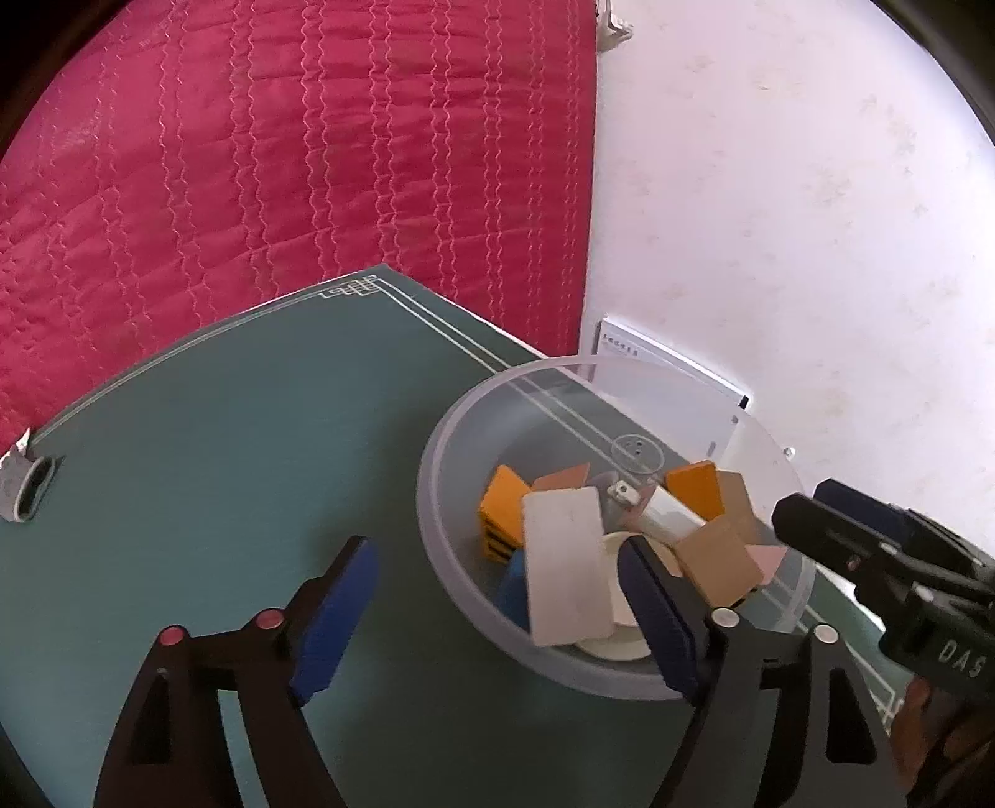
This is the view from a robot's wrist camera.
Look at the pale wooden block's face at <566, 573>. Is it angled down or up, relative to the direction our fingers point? Up.
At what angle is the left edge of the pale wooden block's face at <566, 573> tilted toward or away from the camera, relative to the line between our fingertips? 2 degrees toward.
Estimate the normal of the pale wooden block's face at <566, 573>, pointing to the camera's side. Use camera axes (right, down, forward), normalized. [0.04, -0.51, -0.86]
